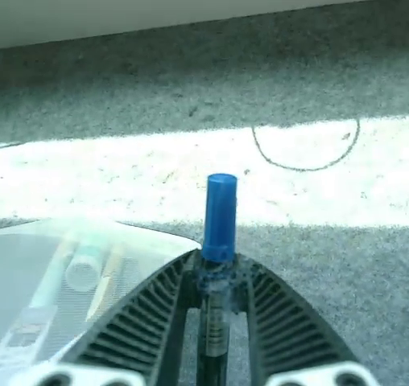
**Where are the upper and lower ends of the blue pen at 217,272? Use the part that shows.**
221,173 and 212,385

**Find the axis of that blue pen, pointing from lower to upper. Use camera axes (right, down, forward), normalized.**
x=0.04, y=-1.00, z=-0.03

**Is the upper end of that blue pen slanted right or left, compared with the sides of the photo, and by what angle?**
Right by 3 degrees

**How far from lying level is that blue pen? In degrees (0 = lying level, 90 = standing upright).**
29 degrees

